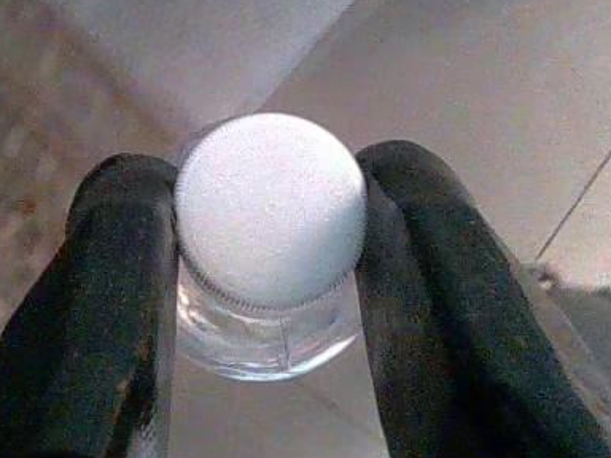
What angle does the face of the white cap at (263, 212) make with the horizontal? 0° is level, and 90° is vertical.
6°
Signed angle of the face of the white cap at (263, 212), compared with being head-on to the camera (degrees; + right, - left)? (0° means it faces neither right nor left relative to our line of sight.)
-6
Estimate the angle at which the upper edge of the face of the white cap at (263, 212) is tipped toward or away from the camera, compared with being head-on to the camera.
11° toward
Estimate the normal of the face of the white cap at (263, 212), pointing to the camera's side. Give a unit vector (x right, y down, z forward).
[-0.03, 0.22, -0.98]
